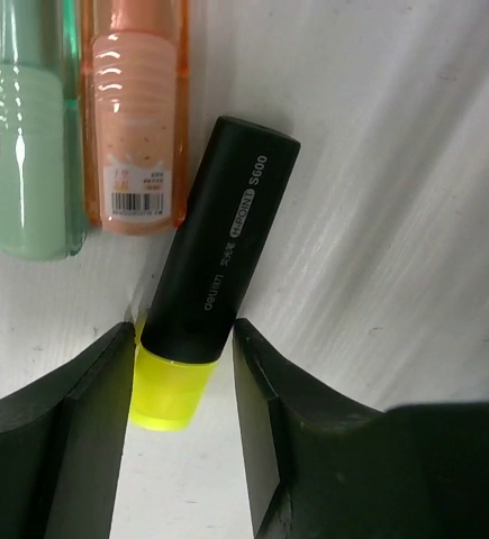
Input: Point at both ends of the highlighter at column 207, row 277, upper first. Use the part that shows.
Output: column 266, row 127 and column 148, row 428
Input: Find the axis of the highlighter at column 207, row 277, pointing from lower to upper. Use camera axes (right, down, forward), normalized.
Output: [0.37, -0.87, -0.33]
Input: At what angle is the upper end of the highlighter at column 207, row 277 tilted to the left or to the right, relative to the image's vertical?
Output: 21 degrees to the right
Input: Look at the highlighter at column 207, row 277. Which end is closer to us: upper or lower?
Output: The upper end
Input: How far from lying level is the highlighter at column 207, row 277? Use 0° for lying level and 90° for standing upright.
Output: 5 degrees
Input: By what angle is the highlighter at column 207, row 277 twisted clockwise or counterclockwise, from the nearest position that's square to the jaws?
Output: 22 degrees clockwise
